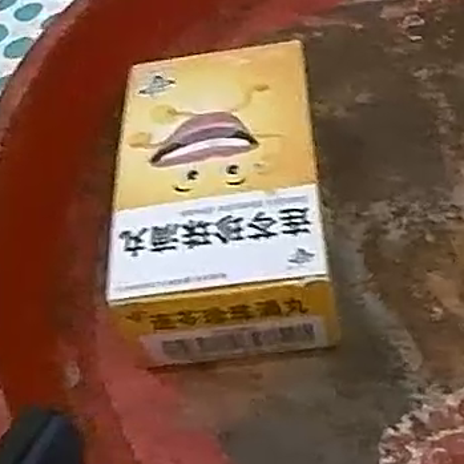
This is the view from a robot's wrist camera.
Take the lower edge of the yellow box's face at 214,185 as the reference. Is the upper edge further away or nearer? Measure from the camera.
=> further away
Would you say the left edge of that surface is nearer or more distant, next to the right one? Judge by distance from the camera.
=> more distant
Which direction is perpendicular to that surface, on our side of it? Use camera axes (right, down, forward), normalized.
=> [-0.18, -0.63, -0.76]
